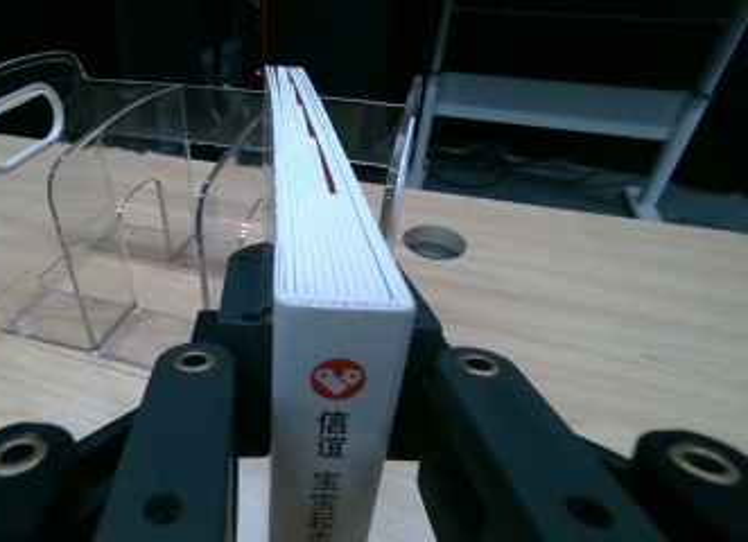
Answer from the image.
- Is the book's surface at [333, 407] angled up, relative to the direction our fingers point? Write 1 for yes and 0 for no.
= 0
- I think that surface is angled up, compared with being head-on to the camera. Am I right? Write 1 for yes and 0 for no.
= 0
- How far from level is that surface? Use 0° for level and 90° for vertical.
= 80 degrees
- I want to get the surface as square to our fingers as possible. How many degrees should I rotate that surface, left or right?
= 0 degrees
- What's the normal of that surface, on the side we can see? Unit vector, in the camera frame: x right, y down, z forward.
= (0.18, 0.47, -0.86)
